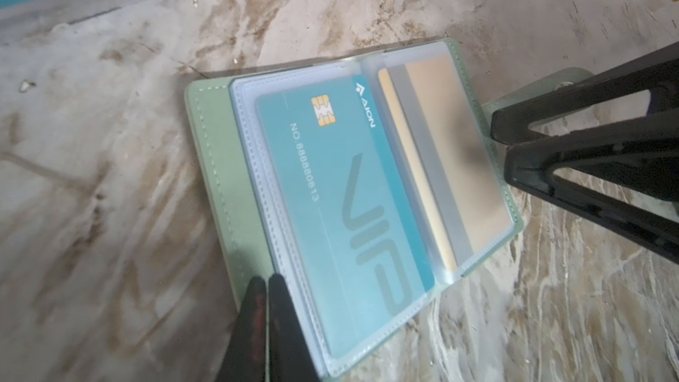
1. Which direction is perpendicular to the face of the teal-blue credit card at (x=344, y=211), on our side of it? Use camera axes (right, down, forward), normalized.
x=0.59, y=-0.08, z=-0.80
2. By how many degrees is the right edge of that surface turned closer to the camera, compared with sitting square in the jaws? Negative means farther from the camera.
-23
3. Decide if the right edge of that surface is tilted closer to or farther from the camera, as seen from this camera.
Farther.
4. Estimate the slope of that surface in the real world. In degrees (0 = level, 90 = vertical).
1°.
